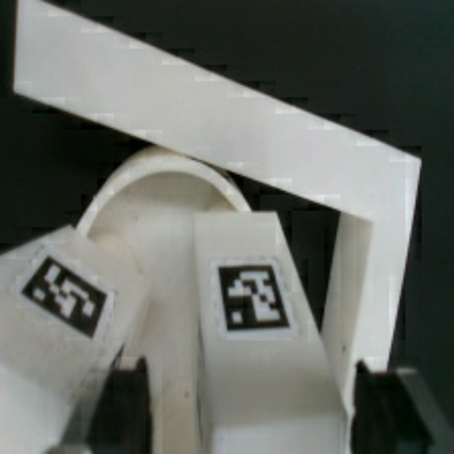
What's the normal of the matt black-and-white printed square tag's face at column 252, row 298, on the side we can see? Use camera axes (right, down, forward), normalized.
x=0.10, y=-0.90, z=-0.43
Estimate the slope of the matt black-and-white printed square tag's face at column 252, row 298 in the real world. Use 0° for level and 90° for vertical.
76 deg
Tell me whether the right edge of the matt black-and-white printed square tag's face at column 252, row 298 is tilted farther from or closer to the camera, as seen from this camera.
farther from the camera
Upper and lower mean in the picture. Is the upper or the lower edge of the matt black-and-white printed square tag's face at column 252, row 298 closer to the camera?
the lower edge
